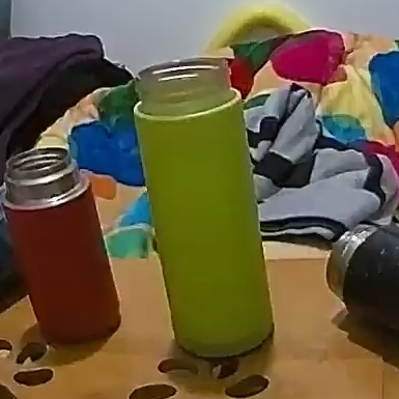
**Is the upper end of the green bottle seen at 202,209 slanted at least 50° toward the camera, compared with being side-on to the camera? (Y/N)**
N

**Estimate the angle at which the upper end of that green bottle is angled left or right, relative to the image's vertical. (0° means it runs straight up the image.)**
10° left.

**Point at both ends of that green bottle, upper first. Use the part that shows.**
177,61 and 228,355

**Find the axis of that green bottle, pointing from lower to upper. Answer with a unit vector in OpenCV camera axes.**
(-0.15, -0.90, -0.40)

